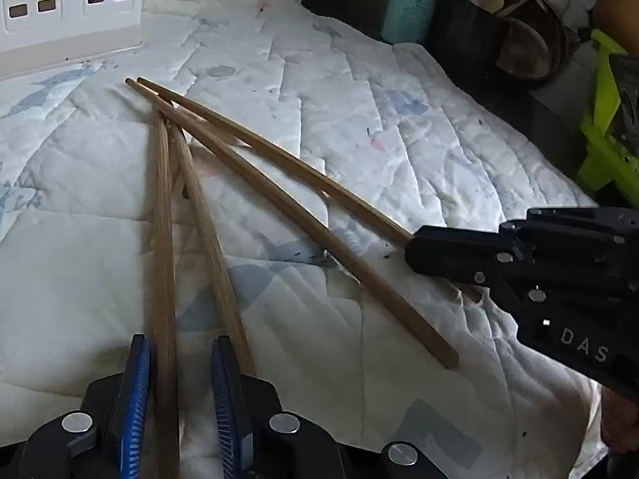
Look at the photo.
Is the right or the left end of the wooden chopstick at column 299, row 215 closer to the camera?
The right end.

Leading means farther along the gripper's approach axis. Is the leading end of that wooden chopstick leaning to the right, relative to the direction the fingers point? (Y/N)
N

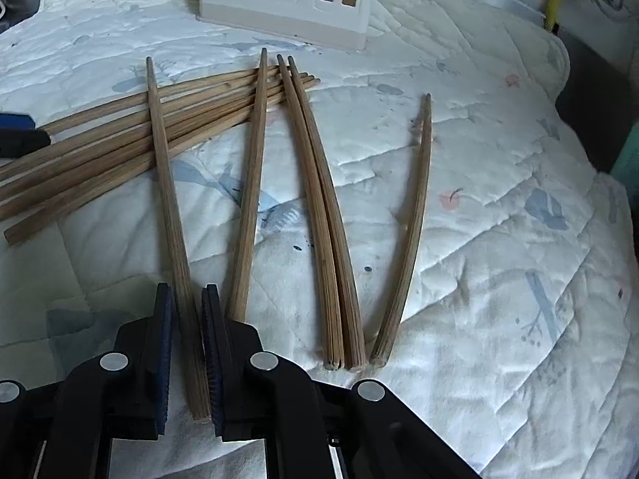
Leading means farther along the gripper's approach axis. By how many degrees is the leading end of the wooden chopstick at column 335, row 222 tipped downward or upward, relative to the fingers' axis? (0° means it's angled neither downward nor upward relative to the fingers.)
34° upward.

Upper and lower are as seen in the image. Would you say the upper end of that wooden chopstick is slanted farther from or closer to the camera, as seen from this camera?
Farther from the camera.

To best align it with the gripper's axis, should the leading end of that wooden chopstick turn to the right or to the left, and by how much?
Turn it 8° to the left.

